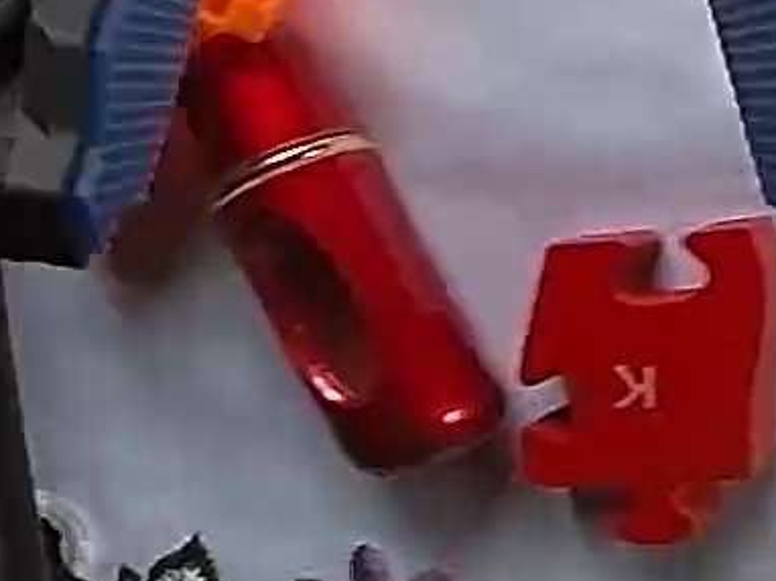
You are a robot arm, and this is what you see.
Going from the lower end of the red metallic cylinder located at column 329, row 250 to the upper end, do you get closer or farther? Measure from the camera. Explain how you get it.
Ends: upper column 224, row 30; lower column 445, row 461
Axis, lower to upper (right, down, forward): (-0.43, -0.89, 0.12)
Result: farther
